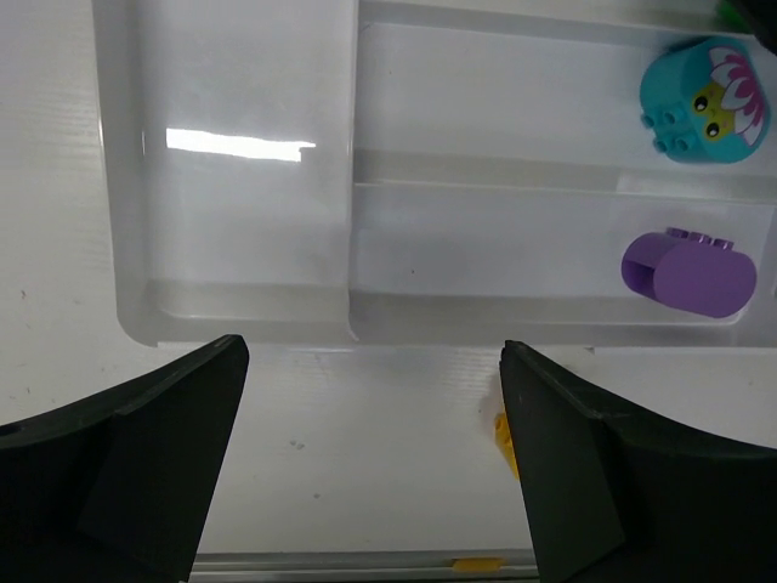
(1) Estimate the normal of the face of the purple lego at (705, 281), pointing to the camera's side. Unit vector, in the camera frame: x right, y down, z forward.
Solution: [0.10, 0.26, -0.96]
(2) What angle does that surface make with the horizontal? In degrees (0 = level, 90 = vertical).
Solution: 1 deg
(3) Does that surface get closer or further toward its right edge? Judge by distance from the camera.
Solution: further
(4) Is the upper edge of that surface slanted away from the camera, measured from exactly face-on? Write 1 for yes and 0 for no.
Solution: 0
